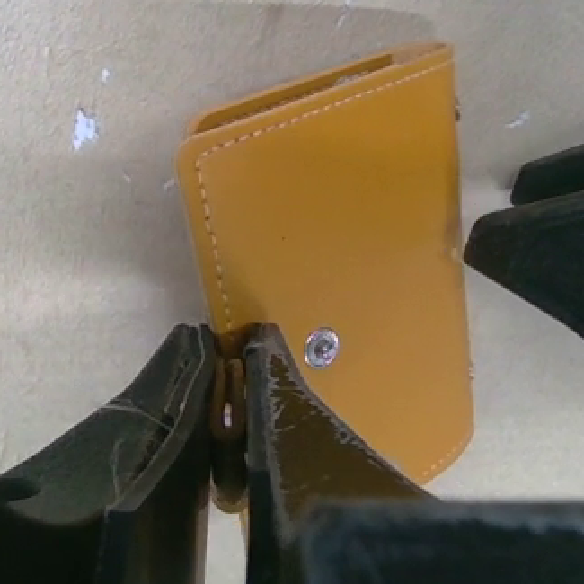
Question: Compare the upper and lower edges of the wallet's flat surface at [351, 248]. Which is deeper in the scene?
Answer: Lower.

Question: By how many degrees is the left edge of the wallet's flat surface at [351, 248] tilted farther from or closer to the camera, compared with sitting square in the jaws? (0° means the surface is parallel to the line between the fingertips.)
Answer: 37° closer.

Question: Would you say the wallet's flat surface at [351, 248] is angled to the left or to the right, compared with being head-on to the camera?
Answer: Right.

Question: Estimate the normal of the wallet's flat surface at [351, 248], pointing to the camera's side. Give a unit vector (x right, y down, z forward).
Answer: x=0.63, y=0.27, z=-0.73

